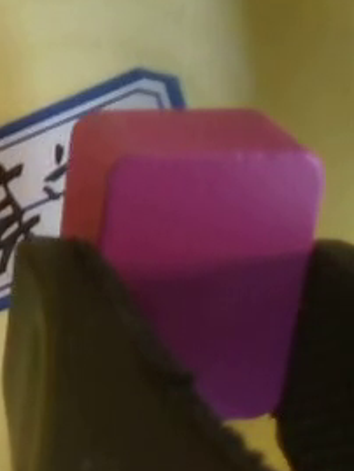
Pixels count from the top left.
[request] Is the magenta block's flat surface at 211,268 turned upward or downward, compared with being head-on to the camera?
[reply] downward
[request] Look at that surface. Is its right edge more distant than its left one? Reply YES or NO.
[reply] YES
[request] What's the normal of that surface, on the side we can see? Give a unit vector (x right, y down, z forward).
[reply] (0.29, 0.46, -0.84)
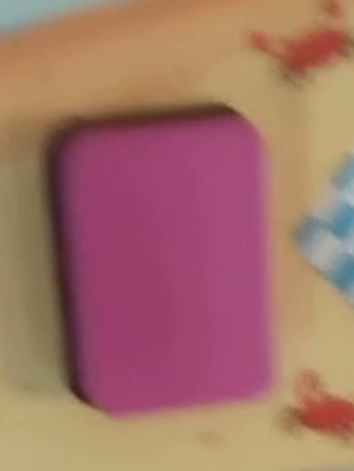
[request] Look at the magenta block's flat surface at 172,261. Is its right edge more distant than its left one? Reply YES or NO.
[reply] YES
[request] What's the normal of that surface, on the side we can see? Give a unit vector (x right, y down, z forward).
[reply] (0.16, 0.16, -0.97)
